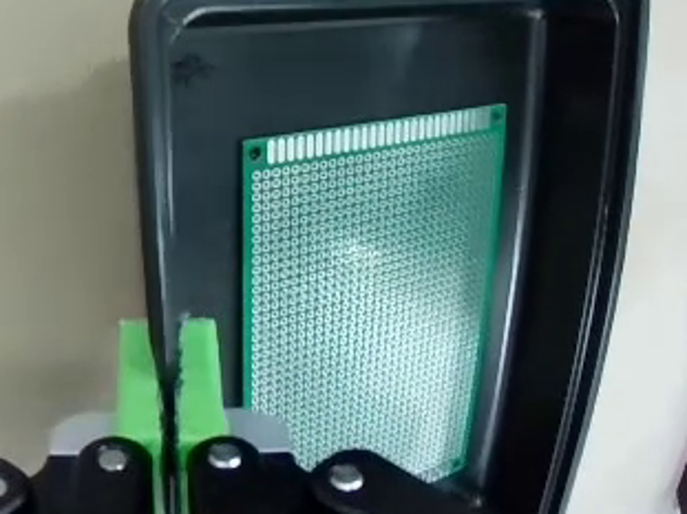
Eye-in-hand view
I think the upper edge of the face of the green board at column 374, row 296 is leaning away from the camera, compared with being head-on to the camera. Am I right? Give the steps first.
Normal (right, down, forward): [0.54, 0.35, -0.76]
Result: No.
